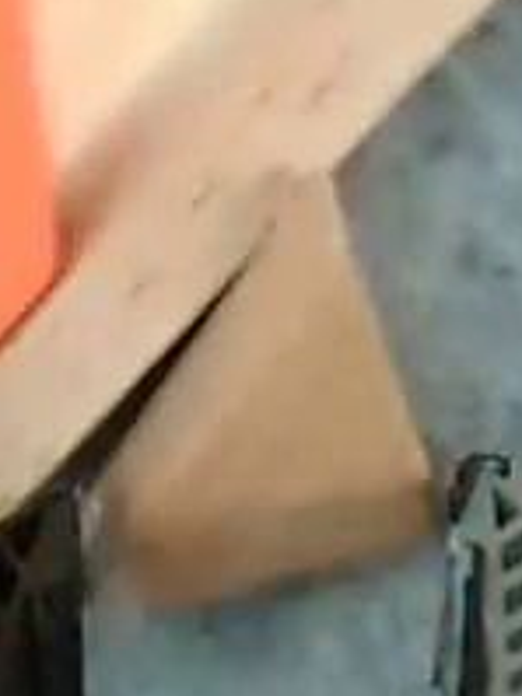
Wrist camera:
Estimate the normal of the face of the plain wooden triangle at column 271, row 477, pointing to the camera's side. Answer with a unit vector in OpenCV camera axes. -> [0.15, 0.66, -0.74]
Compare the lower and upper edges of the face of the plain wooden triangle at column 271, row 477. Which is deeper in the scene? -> Lower
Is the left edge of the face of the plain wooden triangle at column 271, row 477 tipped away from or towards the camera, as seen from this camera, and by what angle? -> 12° towards
